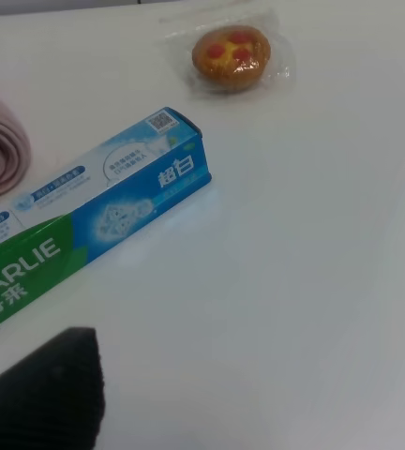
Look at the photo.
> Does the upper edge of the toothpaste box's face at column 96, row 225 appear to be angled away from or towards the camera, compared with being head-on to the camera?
Towards the camera.
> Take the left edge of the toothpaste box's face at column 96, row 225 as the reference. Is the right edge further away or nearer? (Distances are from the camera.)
Further away.
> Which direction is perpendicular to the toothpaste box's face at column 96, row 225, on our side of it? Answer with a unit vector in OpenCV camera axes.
(0.61, 0.54, -0.58)
